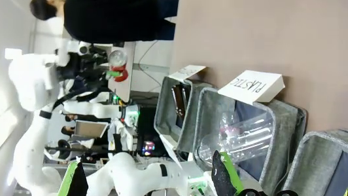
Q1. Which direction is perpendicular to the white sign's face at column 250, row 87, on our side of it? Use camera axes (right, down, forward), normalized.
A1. x=-0.49, y=-0.79, z=-0.36

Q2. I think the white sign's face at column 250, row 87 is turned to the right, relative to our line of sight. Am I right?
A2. Nope

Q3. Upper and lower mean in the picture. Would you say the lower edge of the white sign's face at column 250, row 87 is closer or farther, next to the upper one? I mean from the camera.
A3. Closer

